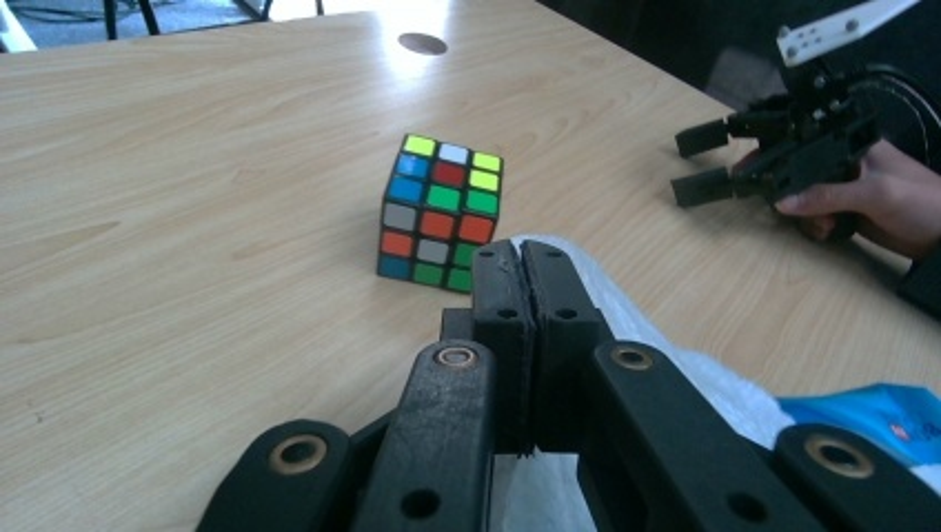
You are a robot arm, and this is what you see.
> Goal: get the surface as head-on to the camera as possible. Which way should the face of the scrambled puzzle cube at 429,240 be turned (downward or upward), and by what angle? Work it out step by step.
Normal (right, down, forward): [-0.08, 0.71, -0.70]
Result: turn it up by 43 degrees
